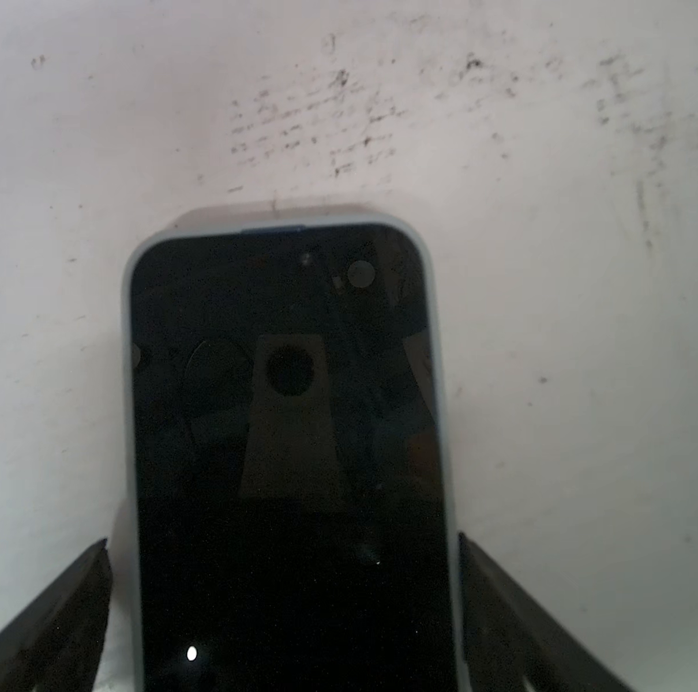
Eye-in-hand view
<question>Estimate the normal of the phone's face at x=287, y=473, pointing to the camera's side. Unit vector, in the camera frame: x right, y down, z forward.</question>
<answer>x=0.17, y=-0.05, z=-0.98</answer>
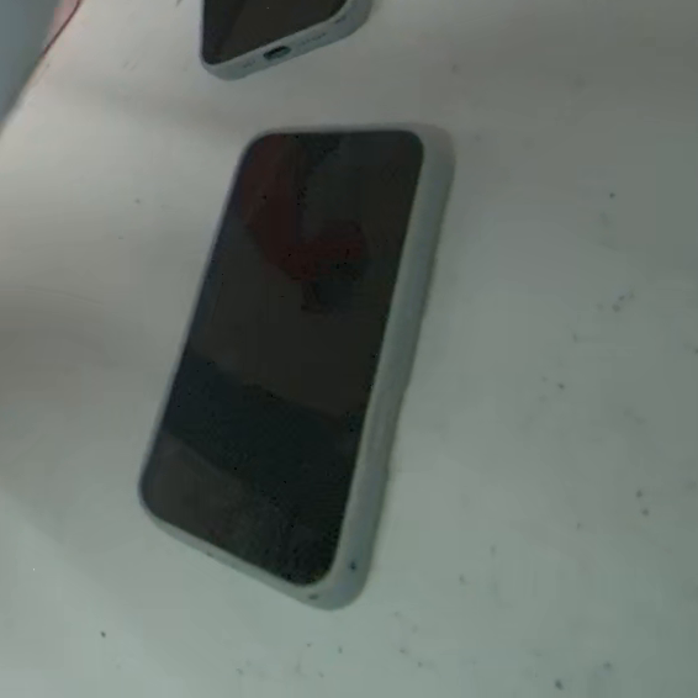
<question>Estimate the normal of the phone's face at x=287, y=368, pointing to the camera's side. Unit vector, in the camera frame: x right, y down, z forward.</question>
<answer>x=-0.49, y=-0.42, z=-0.77</answer>
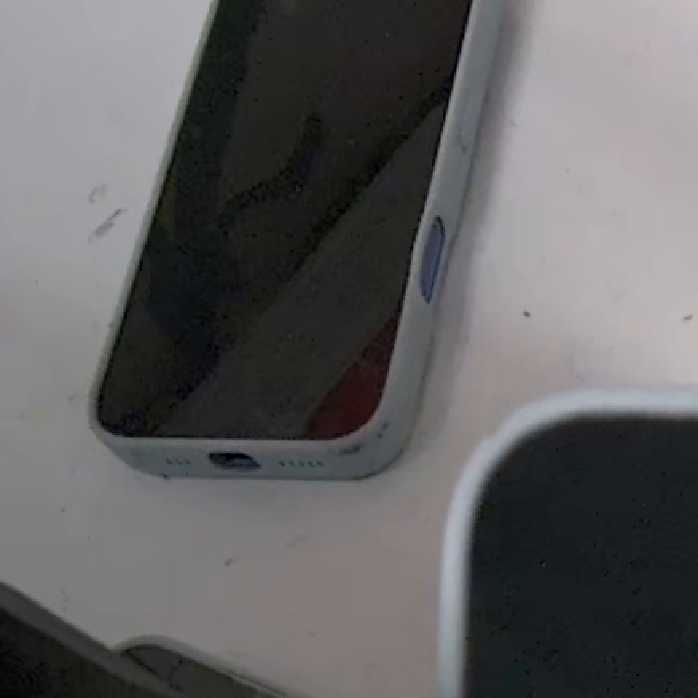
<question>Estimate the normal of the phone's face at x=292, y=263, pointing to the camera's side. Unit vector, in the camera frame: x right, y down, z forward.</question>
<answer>x=-0.42, y=-0.64, z=-0.65</answer>
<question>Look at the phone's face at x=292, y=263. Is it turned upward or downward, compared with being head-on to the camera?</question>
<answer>Upward</answer>
